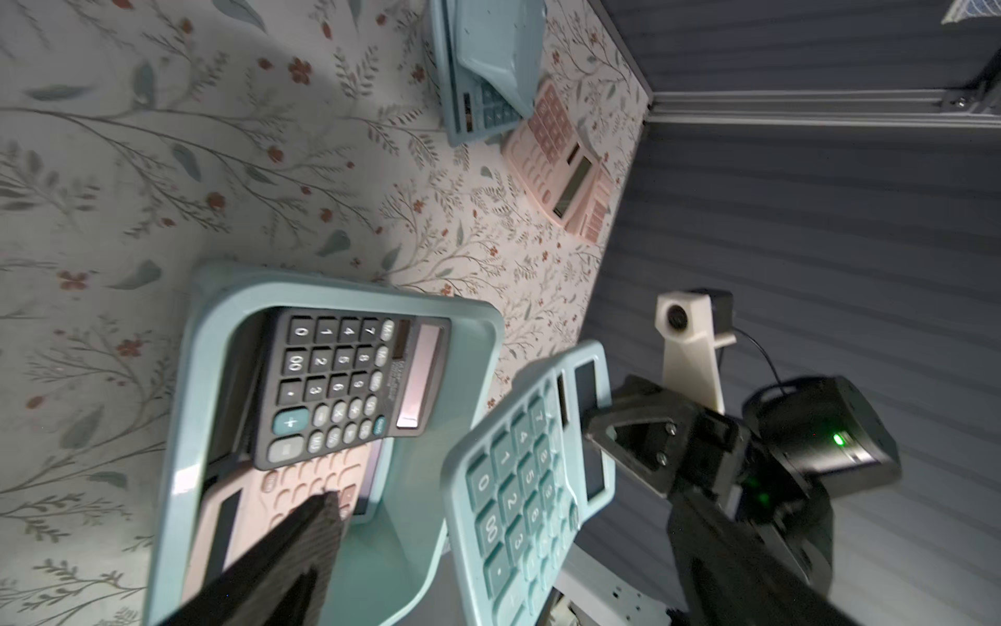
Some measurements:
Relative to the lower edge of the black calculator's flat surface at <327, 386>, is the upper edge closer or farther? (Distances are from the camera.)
Closer

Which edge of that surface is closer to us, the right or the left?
Left

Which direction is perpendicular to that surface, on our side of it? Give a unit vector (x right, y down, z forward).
(0.74, 0.33, -0.58)

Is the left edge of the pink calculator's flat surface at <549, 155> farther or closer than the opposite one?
Closer

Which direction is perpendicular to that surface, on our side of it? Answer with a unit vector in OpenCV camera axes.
(0.66, 0.26, -0.71)

